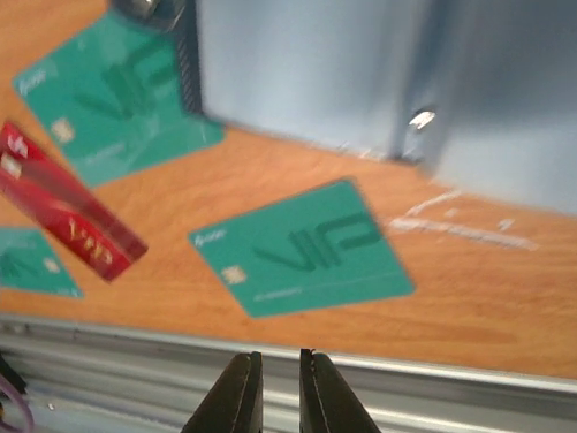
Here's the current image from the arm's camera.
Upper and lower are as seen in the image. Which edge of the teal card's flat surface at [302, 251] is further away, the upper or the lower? Lower.
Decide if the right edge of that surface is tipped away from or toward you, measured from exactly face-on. Toward.
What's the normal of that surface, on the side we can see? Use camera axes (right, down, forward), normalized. (-0.36, 0.59, -0.72)
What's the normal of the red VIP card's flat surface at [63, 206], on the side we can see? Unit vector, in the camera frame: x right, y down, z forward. (-0.35, 0.59, -0.72)
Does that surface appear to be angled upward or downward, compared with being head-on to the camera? Down.
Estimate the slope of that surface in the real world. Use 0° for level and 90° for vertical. 1 degree.
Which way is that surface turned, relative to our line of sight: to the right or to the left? Left.
